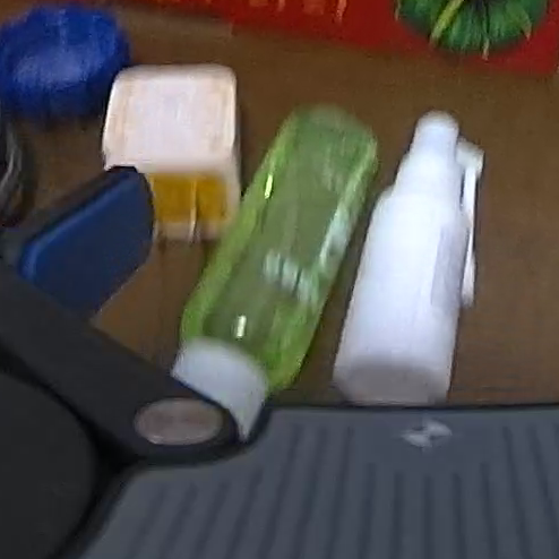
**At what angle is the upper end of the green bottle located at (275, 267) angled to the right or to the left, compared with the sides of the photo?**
24° right

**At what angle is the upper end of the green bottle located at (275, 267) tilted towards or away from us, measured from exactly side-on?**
35° away

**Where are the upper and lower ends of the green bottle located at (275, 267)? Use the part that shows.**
(343, 112) and (209, 420)

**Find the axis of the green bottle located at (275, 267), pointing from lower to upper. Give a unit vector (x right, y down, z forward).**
(0.33, -0.77, 0.54)

